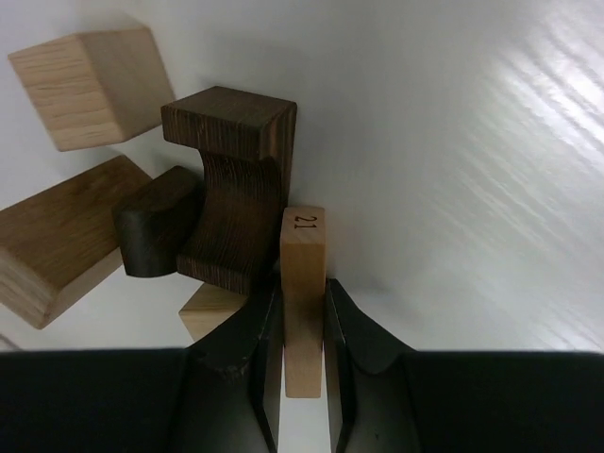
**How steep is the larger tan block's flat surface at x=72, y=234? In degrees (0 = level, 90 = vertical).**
85°

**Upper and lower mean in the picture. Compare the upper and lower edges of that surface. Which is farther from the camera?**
the upper edge

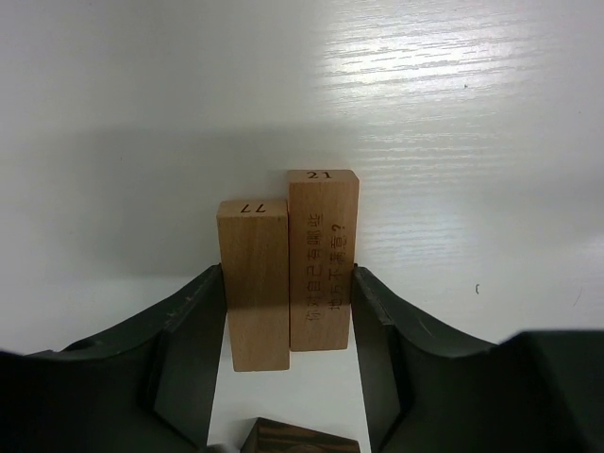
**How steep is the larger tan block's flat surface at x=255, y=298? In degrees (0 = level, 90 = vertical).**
1°

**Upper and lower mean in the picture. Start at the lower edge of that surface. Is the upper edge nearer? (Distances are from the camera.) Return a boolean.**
true

